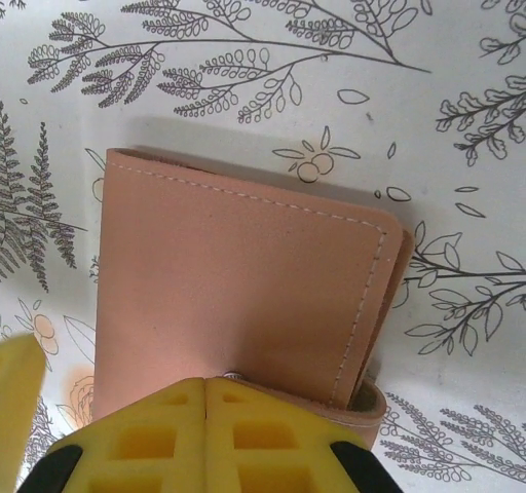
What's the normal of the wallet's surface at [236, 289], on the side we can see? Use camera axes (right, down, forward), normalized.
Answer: [-0.33, 0.21, -0.92]
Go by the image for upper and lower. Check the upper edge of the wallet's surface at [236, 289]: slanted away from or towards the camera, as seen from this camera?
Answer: Towards
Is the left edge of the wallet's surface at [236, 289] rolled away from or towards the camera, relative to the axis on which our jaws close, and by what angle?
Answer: Away by 28°
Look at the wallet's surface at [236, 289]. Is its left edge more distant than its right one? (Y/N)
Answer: Y
